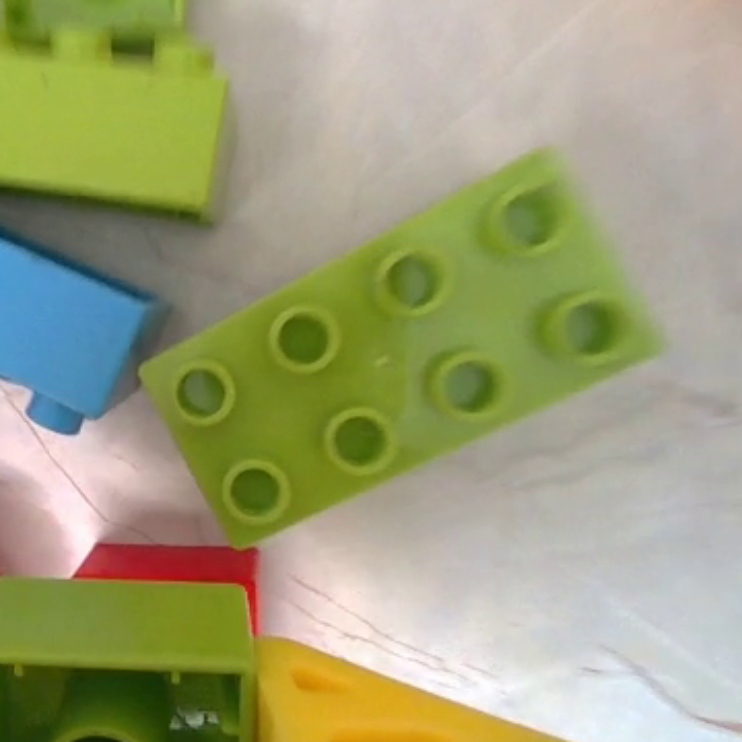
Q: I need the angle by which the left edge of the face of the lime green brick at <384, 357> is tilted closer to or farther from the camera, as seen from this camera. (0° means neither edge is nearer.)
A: 7° closer to the camera
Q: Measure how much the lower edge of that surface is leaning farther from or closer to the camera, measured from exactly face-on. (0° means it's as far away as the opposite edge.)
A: 3° farther from the camera
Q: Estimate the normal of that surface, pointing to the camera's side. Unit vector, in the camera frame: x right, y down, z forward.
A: (0.11, 0.06, -0.99)
